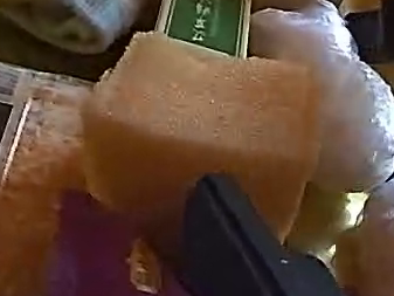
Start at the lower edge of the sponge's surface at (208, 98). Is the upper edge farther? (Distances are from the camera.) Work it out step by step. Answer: Normal (right, down, forward): [0.21, -0.65, -0.74]
Result: Yes.
